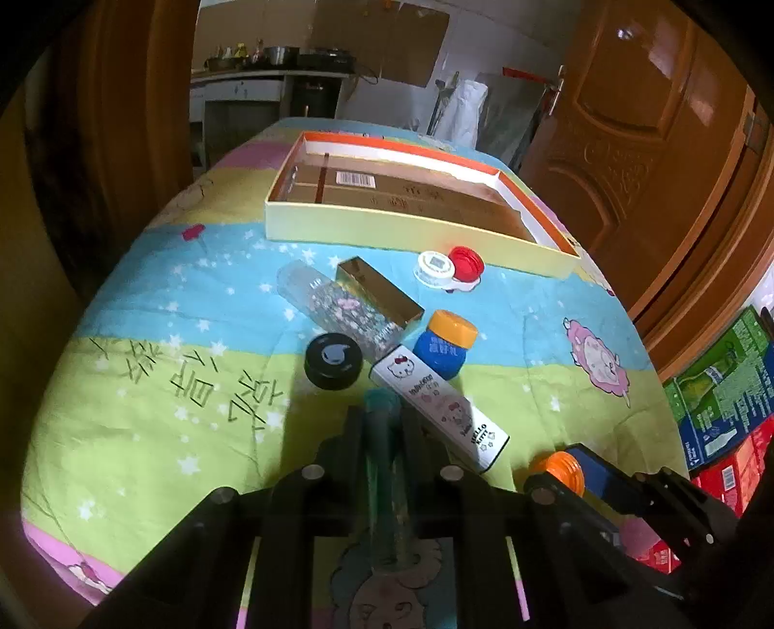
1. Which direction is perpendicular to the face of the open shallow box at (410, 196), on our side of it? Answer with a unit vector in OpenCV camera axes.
[0.22, -0.69, -0.69]
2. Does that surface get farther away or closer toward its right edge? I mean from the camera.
farther away
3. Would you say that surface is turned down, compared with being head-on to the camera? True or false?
false
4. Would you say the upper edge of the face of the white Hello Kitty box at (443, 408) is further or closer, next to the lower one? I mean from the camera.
further
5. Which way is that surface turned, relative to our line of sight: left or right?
right
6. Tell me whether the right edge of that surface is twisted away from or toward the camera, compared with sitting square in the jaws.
away from the camera
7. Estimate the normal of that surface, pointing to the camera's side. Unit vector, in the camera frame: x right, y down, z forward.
[0.19, -0.67, -0.72]
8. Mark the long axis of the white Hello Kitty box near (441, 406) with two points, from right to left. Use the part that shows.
(497, 459) and (385, 351)
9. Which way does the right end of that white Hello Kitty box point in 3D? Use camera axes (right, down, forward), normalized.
[0.68, 0.62, -0.39]
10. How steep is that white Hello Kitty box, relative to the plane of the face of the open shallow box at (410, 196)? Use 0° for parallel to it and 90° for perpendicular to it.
0°
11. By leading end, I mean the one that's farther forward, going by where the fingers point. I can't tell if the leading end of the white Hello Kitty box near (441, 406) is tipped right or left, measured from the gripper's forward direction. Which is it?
left
